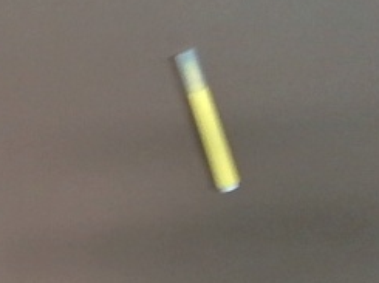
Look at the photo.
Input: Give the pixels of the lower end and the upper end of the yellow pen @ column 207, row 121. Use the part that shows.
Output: column 231, row 191 and column 182, row 51
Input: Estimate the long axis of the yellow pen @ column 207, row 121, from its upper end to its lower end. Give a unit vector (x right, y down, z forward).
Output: (0.32, 0.90, 0.28)
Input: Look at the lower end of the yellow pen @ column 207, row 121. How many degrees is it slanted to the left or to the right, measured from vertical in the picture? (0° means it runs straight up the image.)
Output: to the right by 20 deg
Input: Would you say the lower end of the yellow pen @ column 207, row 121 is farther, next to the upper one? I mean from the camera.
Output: yep
